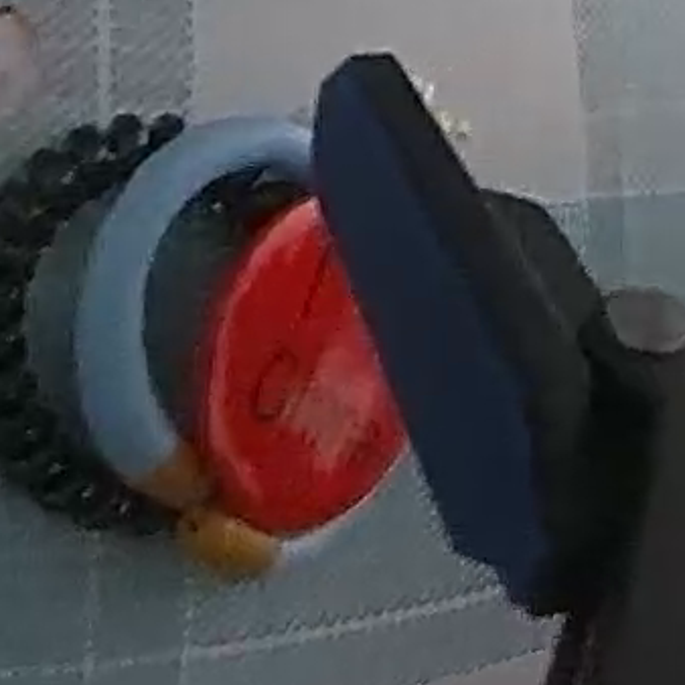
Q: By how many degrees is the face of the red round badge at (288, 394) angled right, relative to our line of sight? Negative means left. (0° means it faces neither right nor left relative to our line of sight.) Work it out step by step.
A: Normal (right, down, forward): x=0.71, y=0.16, z=-0.69
Result: 43
